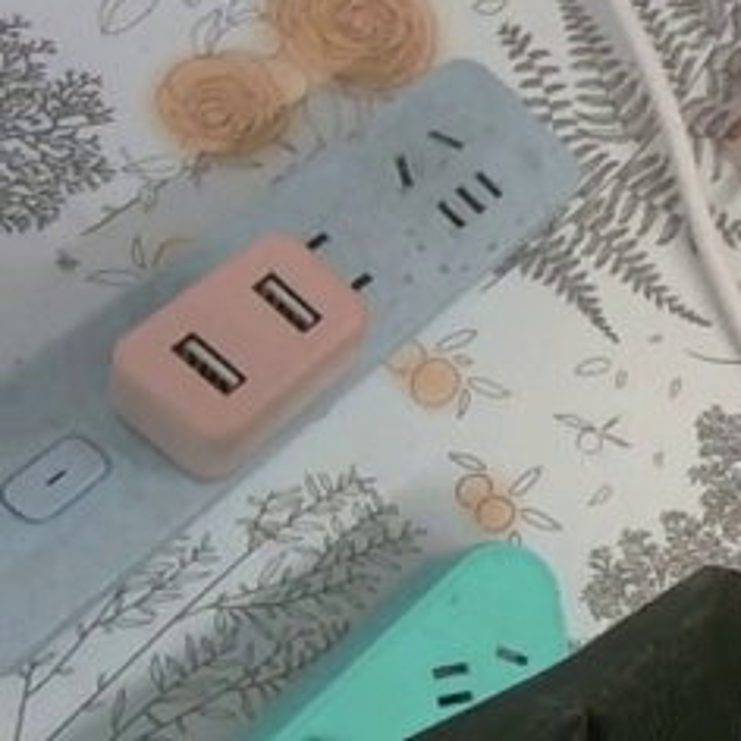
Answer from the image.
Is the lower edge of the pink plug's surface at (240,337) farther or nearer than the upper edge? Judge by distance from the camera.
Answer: nearer
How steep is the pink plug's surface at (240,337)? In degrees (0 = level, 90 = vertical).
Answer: 2 degrees
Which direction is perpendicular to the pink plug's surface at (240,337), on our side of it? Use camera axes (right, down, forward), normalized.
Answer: [0.14, -0.24, -0.96]
